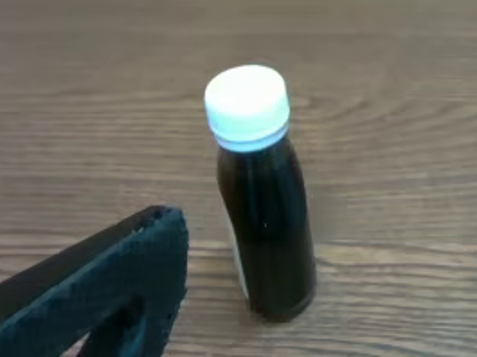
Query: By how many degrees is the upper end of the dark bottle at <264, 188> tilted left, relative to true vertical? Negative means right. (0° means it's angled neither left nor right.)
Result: 0
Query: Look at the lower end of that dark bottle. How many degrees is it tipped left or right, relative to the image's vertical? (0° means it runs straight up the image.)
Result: Right by 10°.
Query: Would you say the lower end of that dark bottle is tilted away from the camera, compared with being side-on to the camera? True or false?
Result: True.
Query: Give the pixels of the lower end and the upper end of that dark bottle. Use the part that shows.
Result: <286, 320> and <243, 66>
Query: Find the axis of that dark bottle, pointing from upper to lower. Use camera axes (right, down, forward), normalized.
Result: x=0.18, y=0.83, z=0.53
